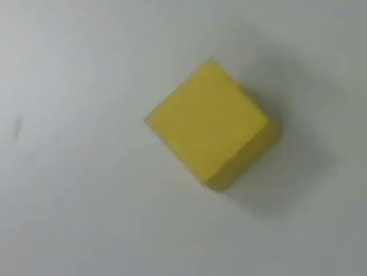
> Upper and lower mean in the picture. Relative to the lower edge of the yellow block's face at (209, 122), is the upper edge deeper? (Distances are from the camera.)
yes
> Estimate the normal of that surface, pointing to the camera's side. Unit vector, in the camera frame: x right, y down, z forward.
[-0.23, -0.14, -0.96]
